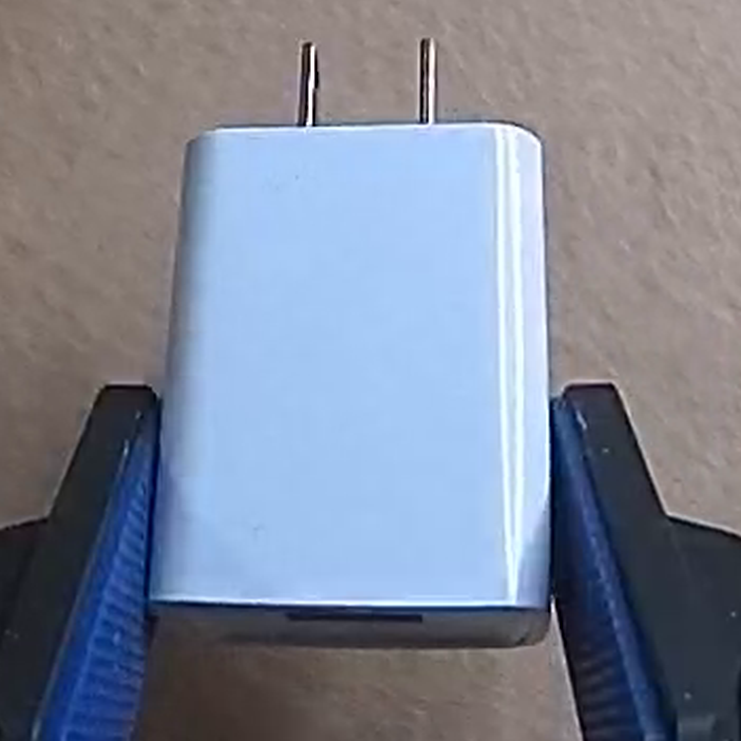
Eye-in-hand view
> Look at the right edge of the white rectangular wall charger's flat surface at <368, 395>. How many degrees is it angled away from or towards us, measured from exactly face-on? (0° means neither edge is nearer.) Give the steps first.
Normal (right, down, forward): x=-0.09, y=-0.25, z=-0.96
Result: 5° towards
